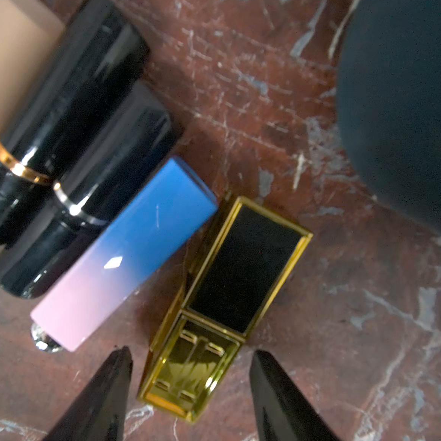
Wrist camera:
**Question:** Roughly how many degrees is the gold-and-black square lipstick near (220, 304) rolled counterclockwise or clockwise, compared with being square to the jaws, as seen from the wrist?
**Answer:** 25° clockwise

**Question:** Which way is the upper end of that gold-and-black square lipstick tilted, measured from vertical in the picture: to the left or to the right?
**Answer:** to the right

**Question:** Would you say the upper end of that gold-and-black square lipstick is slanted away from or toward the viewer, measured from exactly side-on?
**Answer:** toward the viewer

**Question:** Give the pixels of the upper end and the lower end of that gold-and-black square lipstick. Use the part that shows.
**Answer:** (271, 209) and (159, 416)

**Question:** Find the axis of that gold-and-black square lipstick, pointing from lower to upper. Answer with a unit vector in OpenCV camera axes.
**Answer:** [0.45, -0.86, -0.23]

